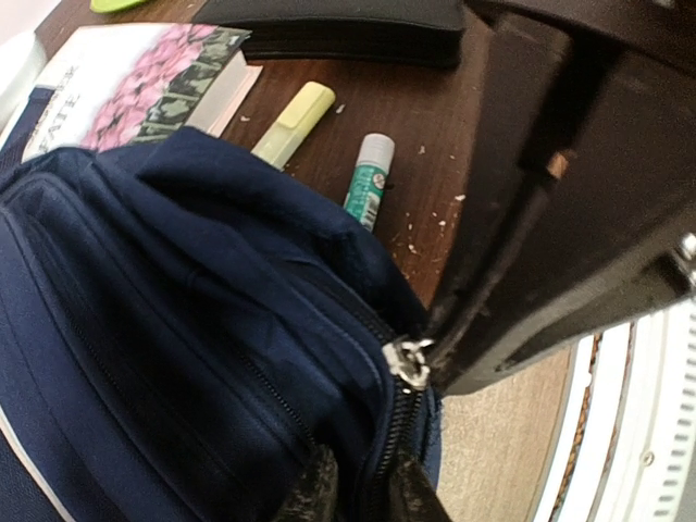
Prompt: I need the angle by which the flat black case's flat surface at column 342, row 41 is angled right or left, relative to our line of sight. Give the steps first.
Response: Normal (right, down, forward): (-0.12, 0.89, -0.44)
Result: 9 degrees left.

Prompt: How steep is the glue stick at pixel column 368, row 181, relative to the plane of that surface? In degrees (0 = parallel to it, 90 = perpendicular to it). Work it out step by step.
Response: Ends: upper column 382, row 134; lower column 355, row 228
Axis, lower to upper (right, down, forward): (0.25, -0.92, 0.29)
Other normal: (-0.12, 0.89, -0.44)
Result: 78 degrees.

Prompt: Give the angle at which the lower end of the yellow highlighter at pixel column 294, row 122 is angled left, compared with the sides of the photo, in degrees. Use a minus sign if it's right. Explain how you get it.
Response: Ends: lower column 264, row 161; upper column 326, row 85
Result: 39

